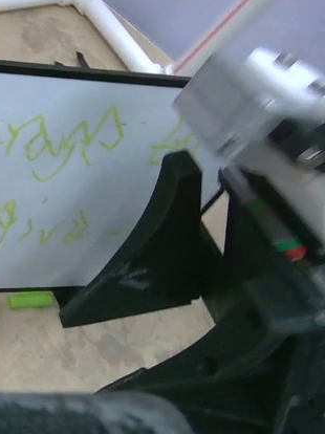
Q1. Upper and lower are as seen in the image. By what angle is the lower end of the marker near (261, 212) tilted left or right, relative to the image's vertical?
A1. 39° right.

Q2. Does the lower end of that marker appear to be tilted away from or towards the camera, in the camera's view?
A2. Towards the camera.

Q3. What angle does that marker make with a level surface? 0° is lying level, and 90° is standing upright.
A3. 20°.

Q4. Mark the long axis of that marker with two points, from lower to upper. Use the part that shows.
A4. (300, 260) and (226, 167)

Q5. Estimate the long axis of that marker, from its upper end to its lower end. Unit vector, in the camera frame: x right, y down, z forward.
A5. x=0.31, y=0.66, z=-0.68

